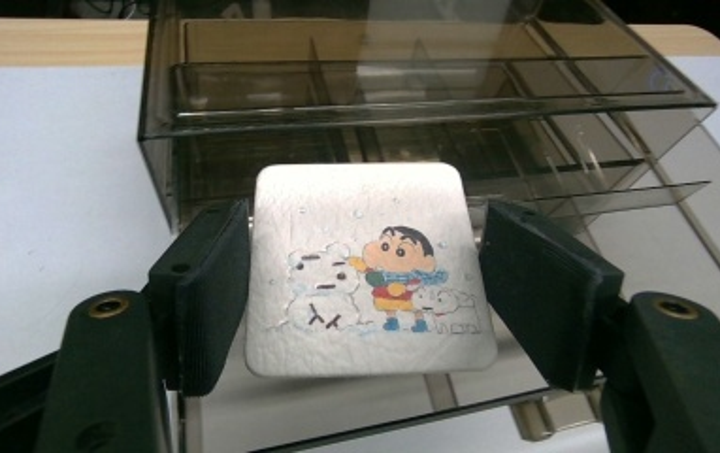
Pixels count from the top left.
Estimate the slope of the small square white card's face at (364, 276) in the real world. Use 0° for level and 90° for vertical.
12 degrees.

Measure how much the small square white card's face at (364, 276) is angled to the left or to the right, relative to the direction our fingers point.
Right by 2 degrees.

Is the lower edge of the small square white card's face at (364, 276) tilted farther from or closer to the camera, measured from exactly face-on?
Closer.

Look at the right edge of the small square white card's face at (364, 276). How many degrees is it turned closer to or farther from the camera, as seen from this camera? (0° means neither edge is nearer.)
Farther by 5 degrees.

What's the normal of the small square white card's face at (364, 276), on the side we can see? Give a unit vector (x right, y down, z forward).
[0.07, -0.41, -0.91]

